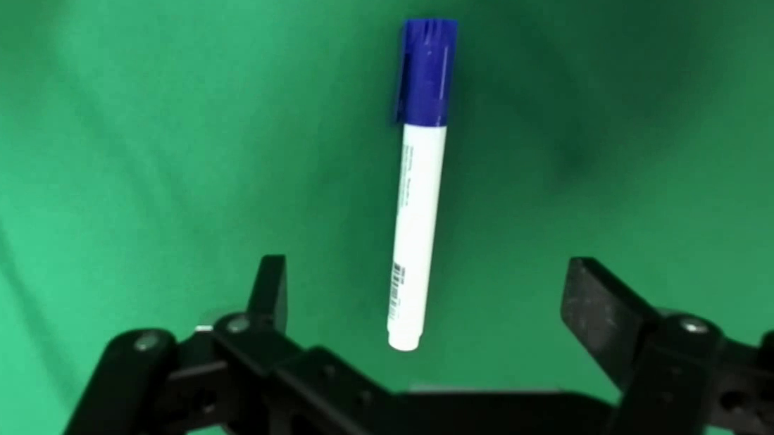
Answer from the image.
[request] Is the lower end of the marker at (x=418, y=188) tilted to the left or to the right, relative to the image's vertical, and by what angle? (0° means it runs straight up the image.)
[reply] left by 5 deg
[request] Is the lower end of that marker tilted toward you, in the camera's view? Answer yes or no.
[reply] no
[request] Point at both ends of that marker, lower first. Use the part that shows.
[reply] (x=403, y=351) and (x=433, y=19)
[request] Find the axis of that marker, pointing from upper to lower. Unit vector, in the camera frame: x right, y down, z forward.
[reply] (-0.07, 0.94, 0.33)
